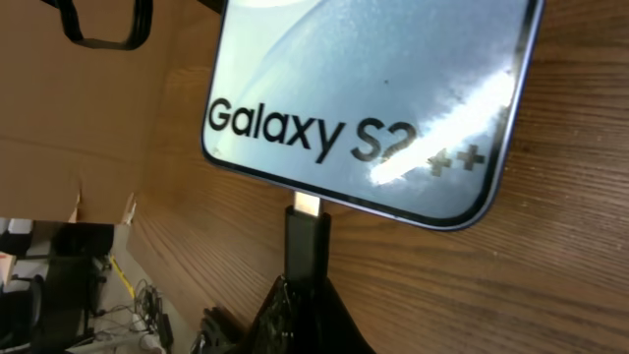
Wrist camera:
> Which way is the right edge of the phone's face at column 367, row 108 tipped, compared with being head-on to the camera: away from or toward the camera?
Toward.
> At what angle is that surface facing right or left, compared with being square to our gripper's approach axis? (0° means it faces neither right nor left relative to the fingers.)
Left by 26 degrees.
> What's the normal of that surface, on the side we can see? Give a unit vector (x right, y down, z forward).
x=-0.41, y=-0.01, z=-0.91
